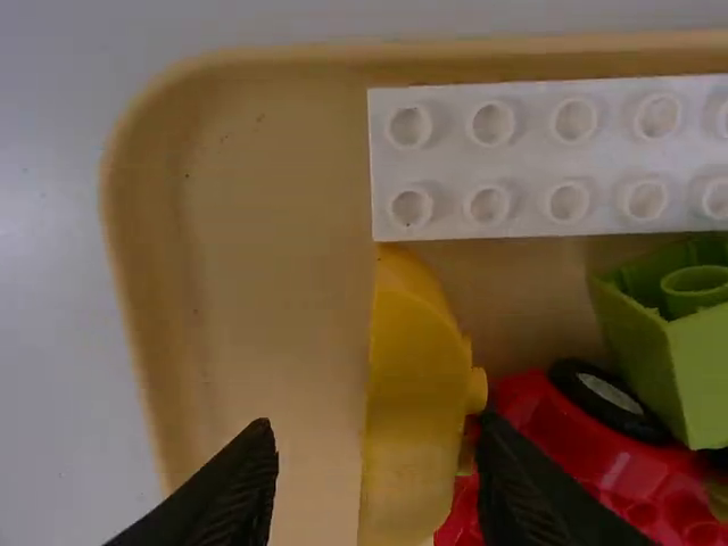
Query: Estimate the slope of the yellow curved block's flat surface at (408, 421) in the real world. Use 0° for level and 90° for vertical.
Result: 3 degrees
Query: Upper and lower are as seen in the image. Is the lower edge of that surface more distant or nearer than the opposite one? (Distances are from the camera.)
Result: more distant
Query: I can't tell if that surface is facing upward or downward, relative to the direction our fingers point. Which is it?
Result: up
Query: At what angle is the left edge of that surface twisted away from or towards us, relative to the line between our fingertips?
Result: away by 1 degree
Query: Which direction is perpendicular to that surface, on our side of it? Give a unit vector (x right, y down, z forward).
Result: [-0.04, 0.25, -0.97]
